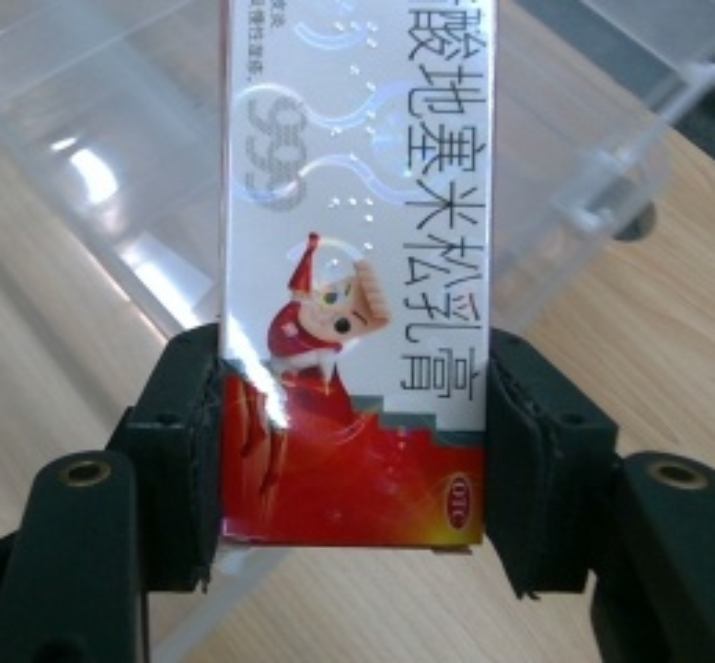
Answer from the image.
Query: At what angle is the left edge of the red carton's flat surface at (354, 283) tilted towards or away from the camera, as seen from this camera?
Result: Towards by 4 degrees.
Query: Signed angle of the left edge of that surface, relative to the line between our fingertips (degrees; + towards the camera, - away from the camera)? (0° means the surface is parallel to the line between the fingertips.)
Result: -2
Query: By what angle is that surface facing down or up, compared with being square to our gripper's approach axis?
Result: Up by 20 degrees.
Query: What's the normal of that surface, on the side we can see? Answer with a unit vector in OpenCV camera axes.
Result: (0.08, -0.03, -1.00)
